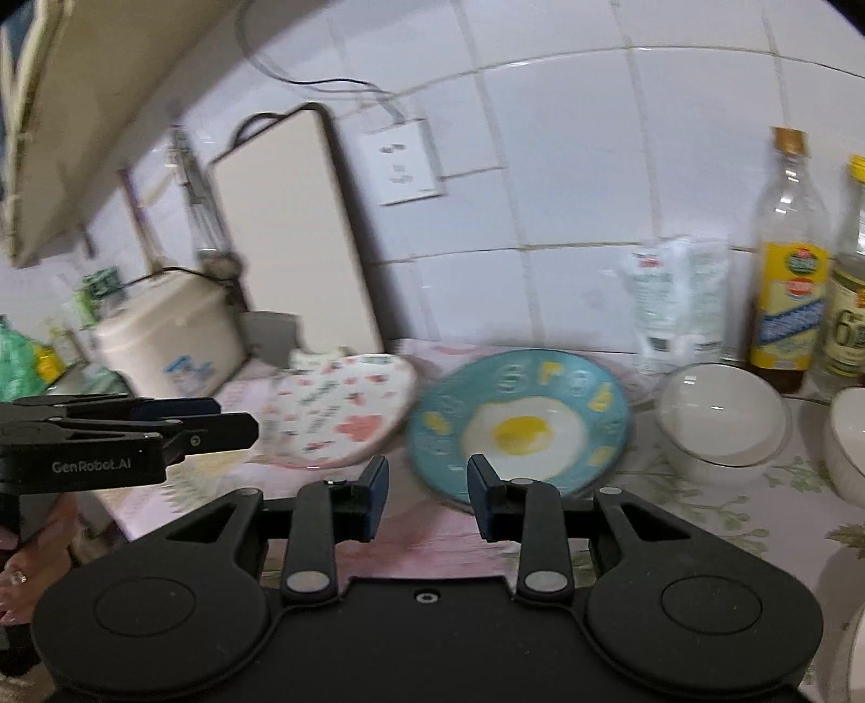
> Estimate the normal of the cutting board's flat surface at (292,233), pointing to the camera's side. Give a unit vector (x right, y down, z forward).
[-0.47, 0.45, -0.76]
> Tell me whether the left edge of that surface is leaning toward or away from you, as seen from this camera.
Away from me.
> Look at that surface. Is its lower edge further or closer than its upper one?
Further.
